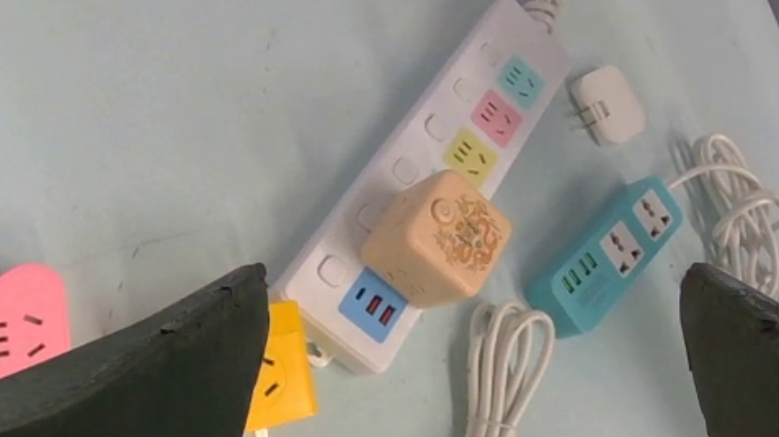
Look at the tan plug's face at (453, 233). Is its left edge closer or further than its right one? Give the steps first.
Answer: Normal (right, down, forward): [0.45, -0.23, -0.86]
Result: closer
